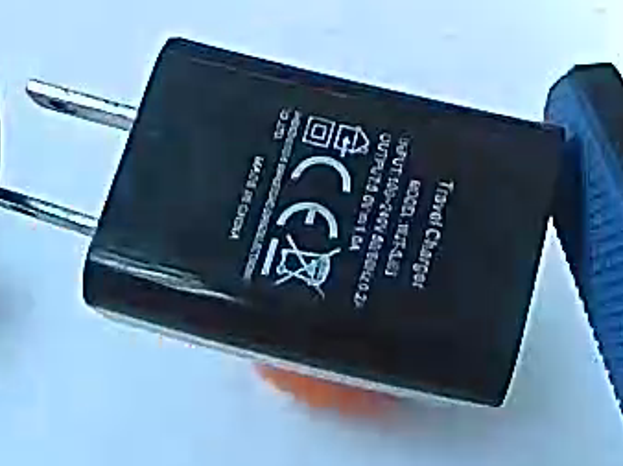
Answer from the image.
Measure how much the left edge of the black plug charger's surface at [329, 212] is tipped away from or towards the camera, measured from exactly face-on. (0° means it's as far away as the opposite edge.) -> away by 1 degree
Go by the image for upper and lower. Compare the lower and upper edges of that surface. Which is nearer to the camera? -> lower
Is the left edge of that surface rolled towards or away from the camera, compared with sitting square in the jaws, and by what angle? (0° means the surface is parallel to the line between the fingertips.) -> away by 5 degrees
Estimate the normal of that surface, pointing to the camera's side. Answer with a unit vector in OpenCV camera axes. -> [-0.03, -0.24, -0.97]
